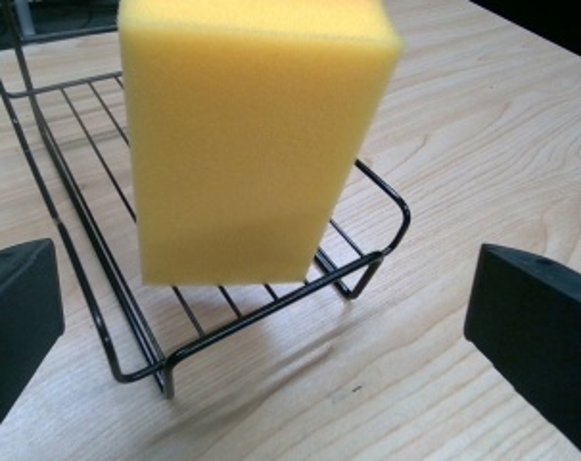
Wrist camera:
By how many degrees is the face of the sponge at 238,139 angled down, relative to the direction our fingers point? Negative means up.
32
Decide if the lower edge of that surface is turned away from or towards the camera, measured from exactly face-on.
away
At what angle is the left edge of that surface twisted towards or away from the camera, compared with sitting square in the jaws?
towards by 5 degrees
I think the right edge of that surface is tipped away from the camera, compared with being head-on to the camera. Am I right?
yes
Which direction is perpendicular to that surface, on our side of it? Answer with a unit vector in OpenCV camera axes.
[0.20, 0.76, -0.62]
